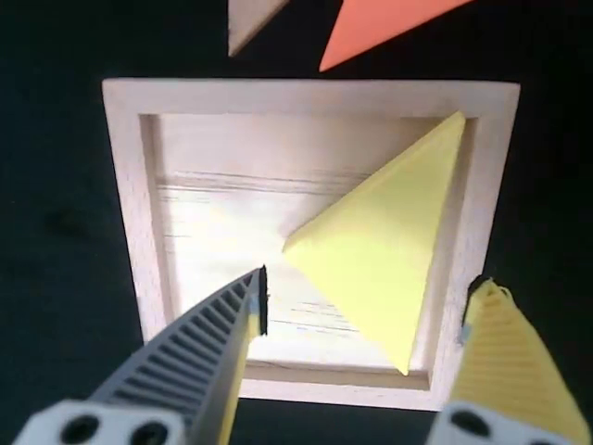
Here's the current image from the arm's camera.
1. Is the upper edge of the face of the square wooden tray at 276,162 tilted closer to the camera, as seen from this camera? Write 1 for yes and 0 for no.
1
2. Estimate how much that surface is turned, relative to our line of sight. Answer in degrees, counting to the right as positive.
-8
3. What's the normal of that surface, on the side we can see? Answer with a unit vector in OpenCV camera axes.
(-0.09, 0.39, -0.92)
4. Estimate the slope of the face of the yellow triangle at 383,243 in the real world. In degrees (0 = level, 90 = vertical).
0°
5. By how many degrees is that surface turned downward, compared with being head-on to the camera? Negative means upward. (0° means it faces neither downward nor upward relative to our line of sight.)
26
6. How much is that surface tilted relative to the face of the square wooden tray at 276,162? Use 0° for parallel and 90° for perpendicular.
0°
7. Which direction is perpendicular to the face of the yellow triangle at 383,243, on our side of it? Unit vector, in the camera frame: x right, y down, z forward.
(-0.10, 0.39, -0.92)
